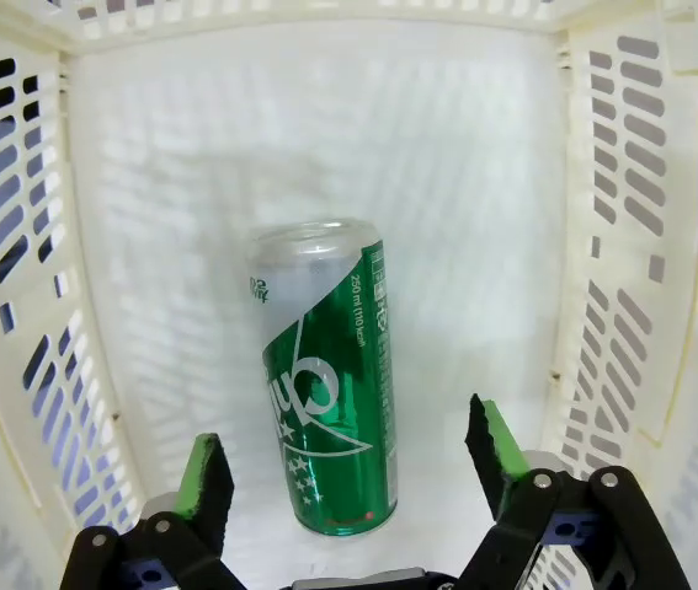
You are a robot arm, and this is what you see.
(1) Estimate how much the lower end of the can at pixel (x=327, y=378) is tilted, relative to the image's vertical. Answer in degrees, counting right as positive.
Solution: 6
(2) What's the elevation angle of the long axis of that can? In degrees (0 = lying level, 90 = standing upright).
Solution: 1 degree.
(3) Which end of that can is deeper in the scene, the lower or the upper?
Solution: The lower end.
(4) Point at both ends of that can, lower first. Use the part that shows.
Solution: (x=344, y=535) and (x=310, y=222)
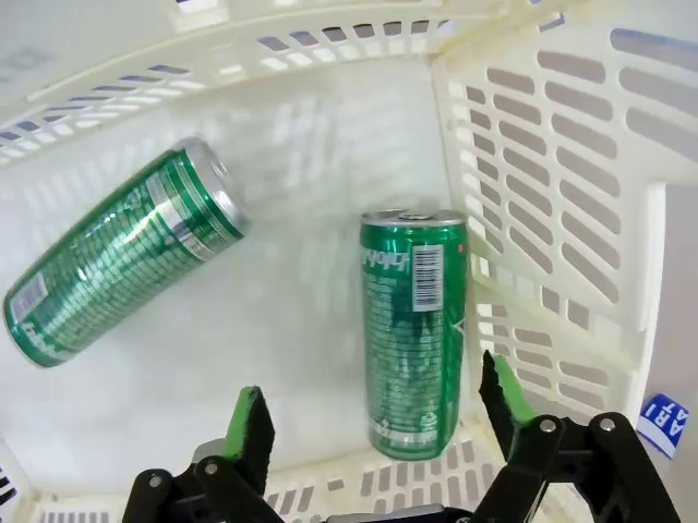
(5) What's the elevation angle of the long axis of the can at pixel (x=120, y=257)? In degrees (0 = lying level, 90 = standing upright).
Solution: 1 degree.
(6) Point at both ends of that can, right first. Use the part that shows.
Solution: (x=227, y=172) and (x=21, y=350)
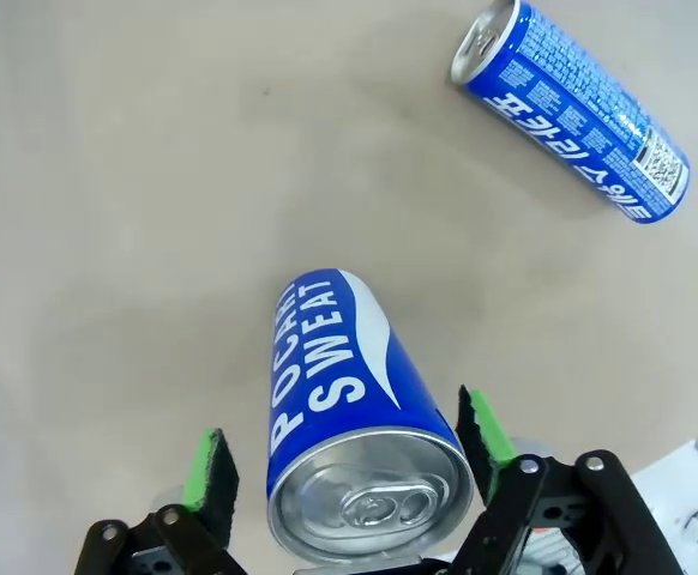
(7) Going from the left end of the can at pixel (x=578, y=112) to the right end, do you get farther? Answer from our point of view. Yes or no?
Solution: Yes.
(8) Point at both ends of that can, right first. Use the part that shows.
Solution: (x=673, y=209) and (x=470, y=29)
